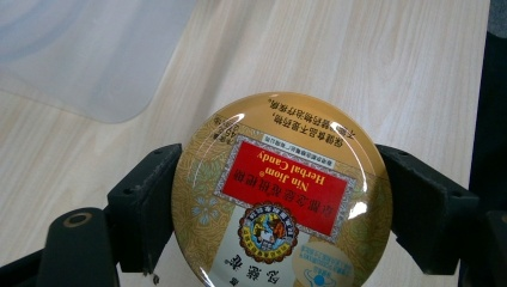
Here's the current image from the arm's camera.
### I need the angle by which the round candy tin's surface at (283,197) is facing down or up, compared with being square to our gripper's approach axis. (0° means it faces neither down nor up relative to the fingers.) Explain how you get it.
Normal (right, down, forward): (-0.02, -0.11, -0.99)
Fingers: (0.00, -0.30, 0.95)
Result: up by 24 degrees

